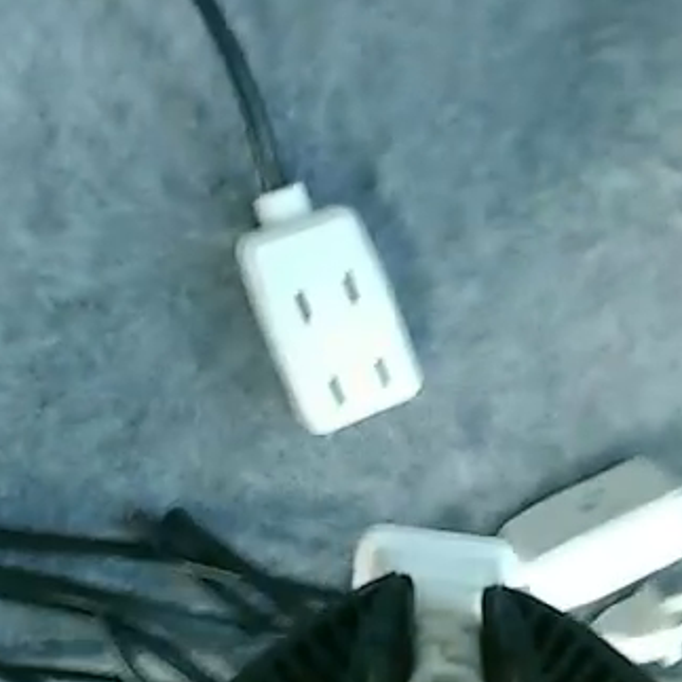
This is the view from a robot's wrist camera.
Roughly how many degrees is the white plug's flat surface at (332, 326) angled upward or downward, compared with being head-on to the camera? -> down by 6°
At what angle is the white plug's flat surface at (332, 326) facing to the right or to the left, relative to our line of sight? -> right by 10°
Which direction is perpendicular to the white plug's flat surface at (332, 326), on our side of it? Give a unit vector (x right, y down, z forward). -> [0.18, 0.12, -0.98]
